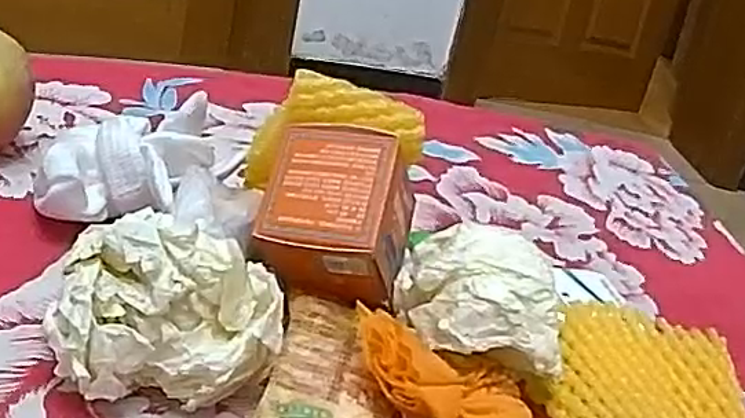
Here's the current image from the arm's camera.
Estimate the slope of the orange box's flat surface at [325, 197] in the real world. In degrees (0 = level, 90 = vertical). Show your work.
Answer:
Normal (right, down, forward): (-0.17, -0.49, -0.85)
Up: (0.26, -0.85, -0.46)
Result: 40°
